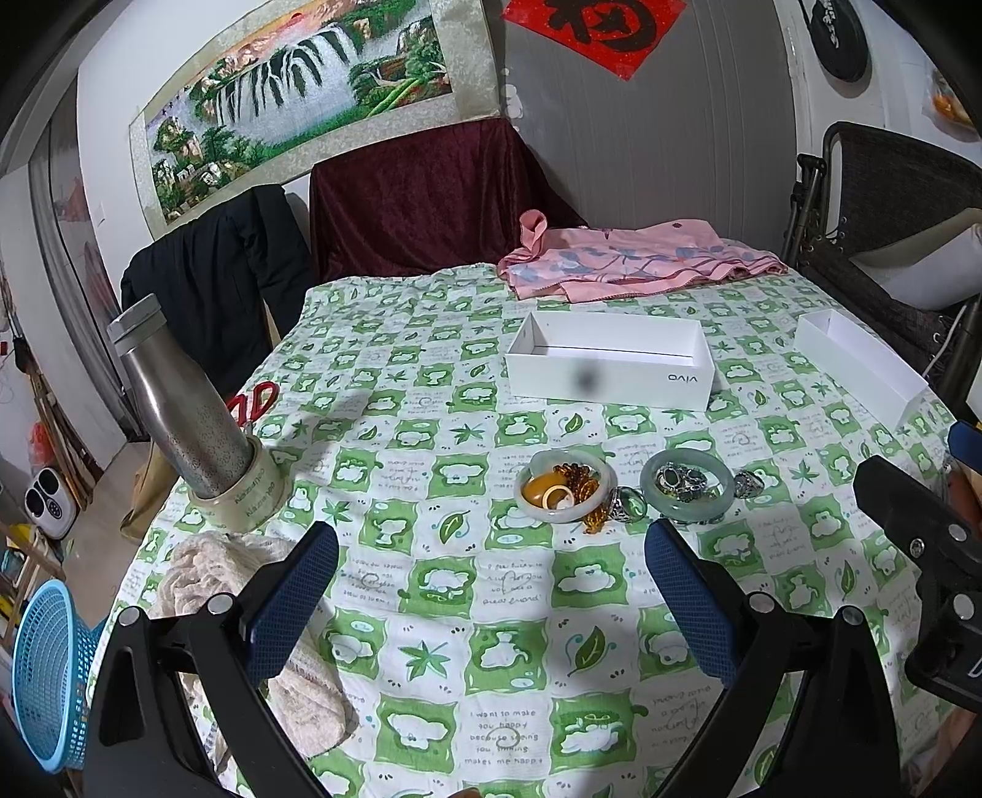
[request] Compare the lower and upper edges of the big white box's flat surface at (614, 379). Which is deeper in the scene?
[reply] lower
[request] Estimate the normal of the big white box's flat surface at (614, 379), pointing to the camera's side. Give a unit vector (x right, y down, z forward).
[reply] (-0.32, 0.56, -0.76)
